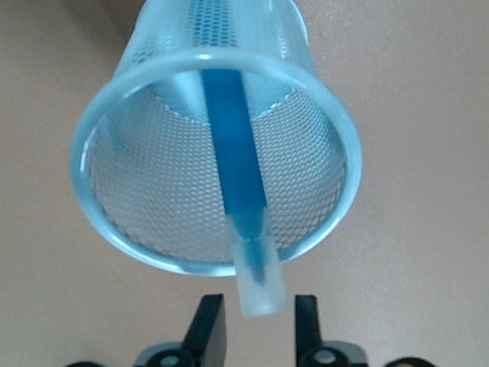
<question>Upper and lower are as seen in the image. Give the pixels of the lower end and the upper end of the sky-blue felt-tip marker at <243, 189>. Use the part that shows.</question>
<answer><268, 314> and <219, 68></answer>
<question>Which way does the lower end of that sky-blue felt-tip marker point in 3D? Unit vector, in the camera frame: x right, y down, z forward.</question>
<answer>x=0.19, y=0.95, z=-0.24</answer>
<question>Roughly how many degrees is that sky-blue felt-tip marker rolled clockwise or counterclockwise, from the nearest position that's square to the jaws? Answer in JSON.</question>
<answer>{"direction": "counterclockwise", "degrees": 13}</answer>
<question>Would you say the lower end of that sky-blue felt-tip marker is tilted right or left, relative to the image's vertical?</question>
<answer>Right</answer>
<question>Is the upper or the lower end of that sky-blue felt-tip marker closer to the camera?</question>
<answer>Lower</answer>
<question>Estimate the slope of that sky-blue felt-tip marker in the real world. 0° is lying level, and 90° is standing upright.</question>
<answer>54 deg</answer>
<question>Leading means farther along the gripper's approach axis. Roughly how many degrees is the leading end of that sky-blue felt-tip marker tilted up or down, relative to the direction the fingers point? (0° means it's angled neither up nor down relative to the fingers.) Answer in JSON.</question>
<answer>{"direction": "up", "degrees": 67}</answer>
